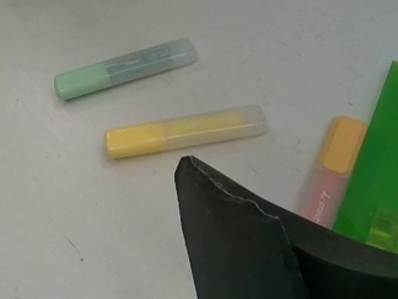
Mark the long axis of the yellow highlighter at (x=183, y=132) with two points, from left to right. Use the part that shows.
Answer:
(x=105, y=145) and (x=266, y=119)
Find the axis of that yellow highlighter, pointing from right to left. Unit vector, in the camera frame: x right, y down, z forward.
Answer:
(-0.98, 0.17, -0.12)
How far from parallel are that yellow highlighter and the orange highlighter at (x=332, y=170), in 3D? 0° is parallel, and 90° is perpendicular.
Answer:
55 degrees
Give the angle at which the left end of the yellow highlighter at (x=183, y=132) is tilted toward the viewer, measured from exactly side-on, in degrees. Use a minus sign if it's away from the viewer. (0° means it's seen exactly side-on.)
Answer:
5
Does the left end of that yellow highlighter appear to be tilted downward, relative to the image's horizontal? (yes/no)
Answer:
yes
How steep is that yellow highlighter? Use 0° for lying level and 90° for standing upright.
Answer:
4 degrees
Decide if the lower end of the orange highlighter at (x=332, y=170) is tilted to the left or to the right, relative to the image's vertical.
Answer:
left
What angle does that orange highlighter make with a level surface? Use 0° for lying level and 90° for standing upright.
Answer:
6 degrees
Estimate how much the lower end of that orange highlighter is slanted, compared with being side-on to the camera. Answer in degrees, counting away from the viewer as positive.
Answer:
-19
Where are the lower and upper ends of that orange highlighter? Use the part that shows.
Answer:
(x=312, y=221) and (x=352, y=118)
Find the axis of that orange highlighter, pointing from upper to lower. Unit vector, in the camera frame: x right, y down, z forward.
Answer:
(-0.40, 0.88, -0.27)
